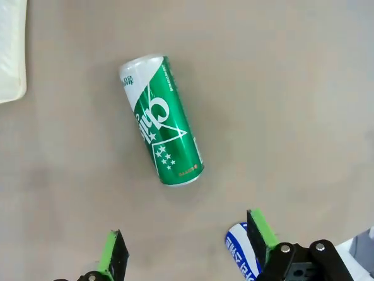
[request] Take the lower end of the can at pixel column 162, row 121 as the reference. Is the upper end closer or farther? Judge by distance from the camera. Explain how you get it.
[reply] Ends: upper column 140, row 57; lower column 183, row 184
Axis, lower to upper (right, down, forward): [-0.28, -0.92, -0.26]
Result: closer
